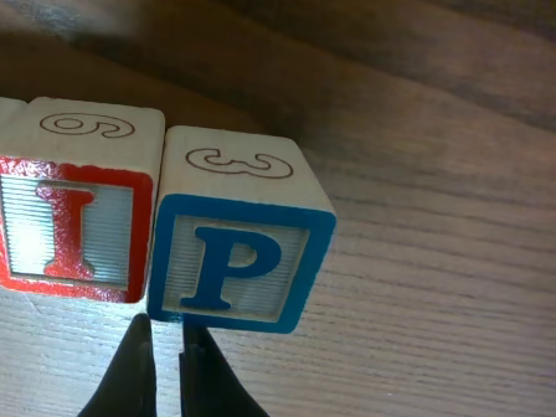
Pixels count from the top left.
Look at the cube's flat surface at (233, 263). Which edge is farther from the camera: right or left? right
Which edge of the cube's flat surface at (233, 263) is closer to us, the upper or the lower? upper
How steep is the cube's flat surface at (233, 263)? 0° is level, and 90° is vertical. 3 deg
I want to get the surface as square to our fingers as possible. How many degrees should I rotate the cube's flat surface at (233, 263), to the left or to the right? turn it 1 deg right
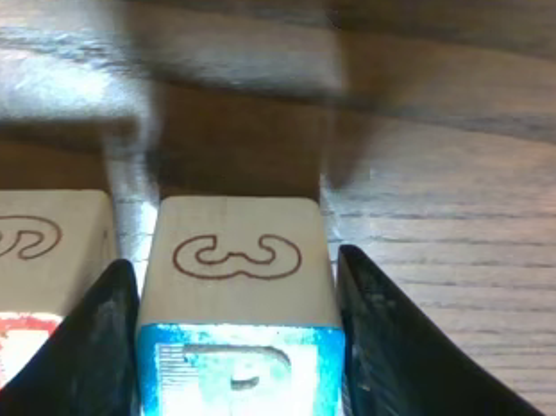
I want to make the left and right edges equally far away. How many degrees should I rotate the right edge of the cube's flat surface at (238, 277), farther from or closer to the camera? turn it 3 deg closer to the camera
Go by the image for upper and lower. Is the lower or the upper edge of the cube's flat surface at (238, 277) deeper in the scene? upper
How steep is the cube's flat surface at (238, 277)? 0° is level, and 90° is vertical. 89 deg
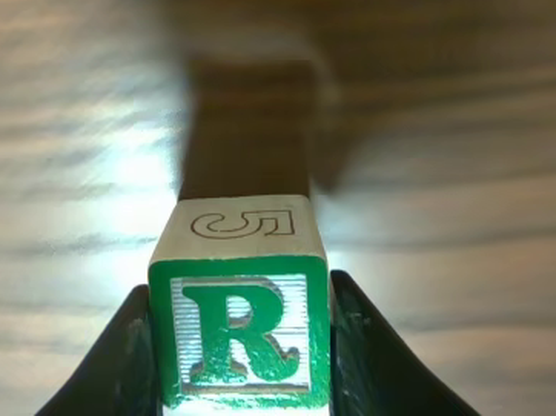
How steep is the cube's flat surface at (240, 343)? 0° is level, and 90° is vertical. 16 deg
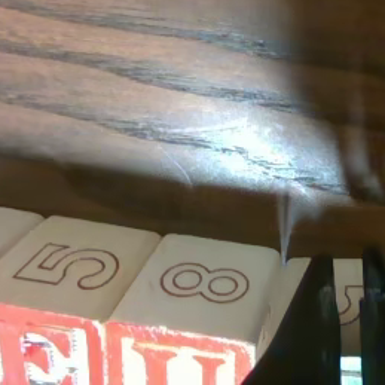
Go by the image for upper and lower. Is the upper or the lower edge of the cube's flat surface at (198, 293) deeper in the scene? upper
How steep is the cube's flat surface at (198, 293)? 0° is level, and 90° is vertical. 88 deg
